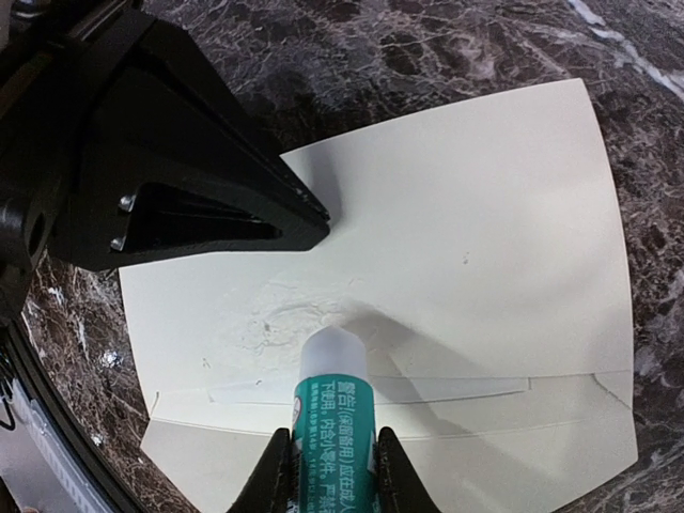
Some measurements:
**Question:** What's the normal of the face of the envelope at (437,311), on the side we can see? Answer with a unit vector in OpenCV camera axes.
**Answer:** (-0.37, 0.03, -0.93)

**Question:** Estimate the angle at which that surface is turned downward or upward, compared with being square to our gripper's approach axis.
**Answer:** Up by 24 deg.

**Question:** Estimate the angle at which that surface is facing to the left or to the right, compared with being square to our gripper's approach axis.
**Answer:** Left by 25 deg.

